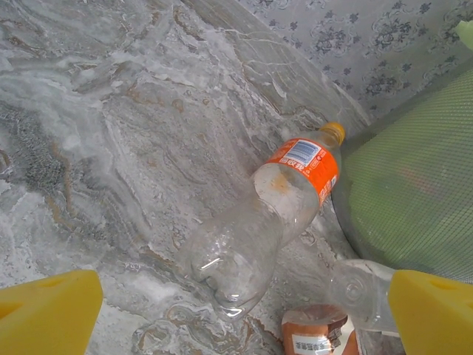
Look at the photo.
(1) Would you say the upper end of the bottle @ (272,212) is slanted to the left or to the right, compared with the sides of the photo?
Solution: right
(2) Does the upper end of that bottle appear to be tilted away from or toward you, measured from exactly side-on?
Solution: away
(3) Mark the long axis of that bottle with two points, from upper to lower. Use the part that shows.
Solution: (339,124) and (202,301)
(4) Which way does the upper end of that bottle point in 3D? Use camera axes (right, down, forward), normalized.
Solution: [0.58, -0.59, 0.56]
